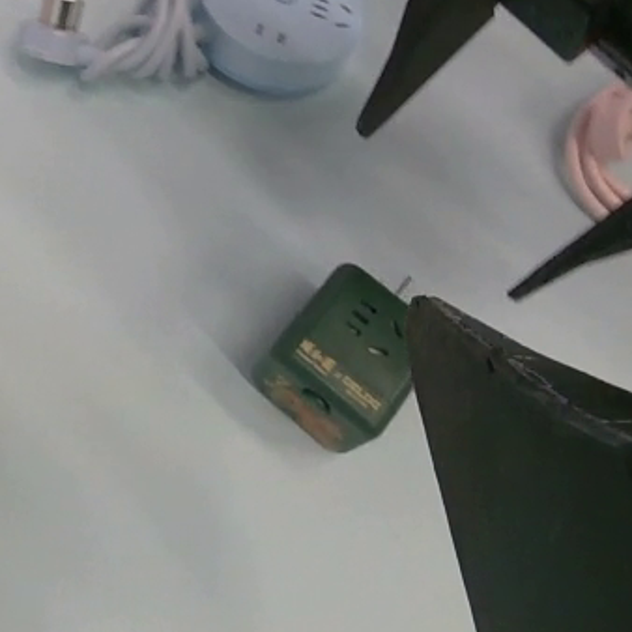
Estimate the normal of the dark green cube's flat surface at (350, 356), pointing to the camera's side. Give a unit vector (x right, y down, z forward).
[0.24, -0.29, -0.93]

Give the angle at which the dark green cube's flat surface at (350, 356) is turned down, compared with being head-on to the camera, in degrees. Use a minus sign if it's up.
-14

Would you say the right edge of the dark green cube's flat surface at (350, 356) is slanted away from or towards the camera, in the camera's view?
away

